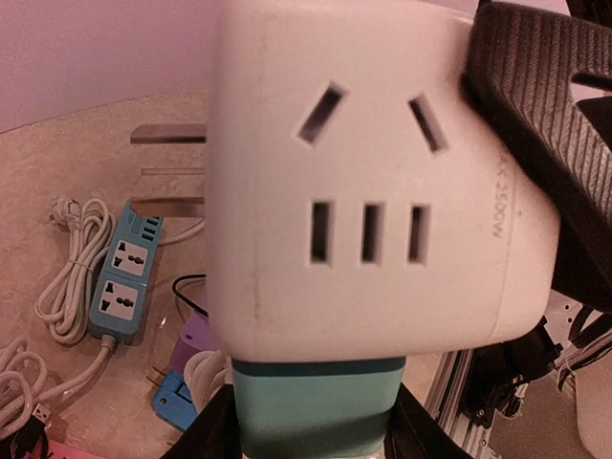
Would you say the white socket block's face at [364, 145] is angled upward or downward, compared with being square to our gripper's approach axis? upward
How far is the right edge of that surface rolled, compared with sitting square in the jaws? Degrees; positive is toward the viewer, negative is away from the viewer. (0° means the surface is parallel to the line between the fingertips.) -4
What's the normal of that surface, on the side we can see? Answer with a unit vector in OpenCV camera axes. (0.07, 0.17, -0.98)
